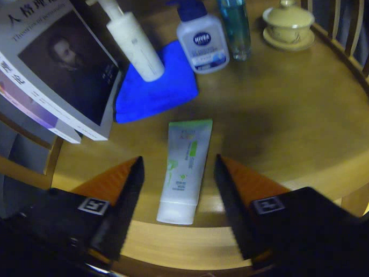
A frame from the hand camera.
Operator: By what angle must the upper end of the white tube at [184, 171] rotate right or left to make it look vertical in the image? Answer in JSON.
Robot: {"turn": "left", "degrees": 9}
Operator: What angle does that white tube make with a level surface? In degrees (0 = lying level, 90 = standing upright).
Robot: 1°
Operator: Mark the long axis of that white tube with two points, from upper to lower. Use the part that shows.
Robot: [192, 117] and [175, 224]
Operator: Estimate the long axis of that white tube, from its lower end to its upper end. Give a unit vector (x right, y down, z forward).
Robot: [0.13, -0.94, 0.32]
